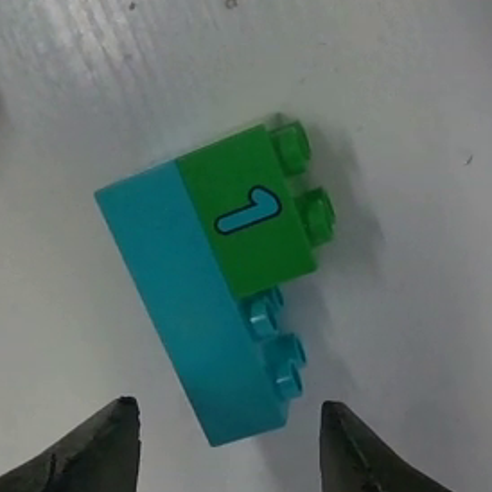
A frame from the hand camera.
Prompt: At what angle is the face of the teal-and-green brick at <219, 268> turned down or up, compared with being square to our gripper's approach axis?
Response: Up by 29 degrees

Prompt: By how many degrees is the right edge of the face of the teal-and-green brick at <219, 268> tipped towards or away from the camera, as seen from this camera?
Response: Towards the camera by 9 degrees

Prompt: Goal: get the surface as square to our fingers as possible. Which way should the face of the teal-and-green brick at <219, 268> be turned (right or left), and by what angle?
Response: Turn it right by 7 degrees

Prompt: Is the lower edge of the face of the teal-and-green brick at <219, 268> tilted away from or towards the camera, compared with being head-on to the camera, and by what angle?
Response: Away from the camera by 17 degrees

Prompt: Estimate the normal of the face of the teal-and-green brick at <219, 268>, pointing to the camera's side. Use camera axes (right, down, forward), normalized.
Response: (-0.12, 0.26, -0.96)

